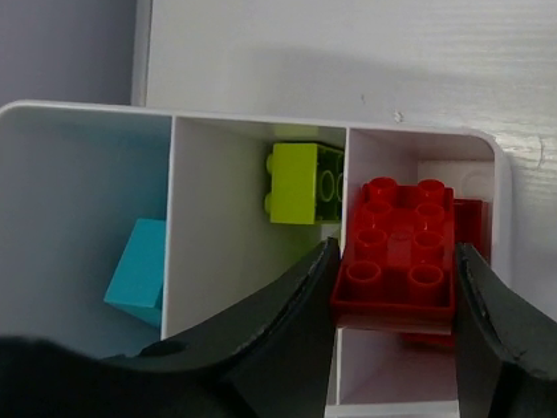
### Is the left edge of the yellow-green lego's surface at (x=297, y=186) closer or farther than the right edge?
Farther.

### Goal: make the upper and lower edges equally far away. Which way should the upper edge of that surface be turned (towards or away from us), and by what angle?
Turn it towards us by 2°.

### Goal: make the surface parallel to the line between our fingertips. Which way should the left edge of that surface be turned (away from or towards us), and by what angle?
Turn it towards us by 14°.

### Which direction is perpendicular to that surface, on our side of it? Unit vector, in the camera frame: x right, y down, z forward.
x=-0.49, y=0.01, z=-0.87

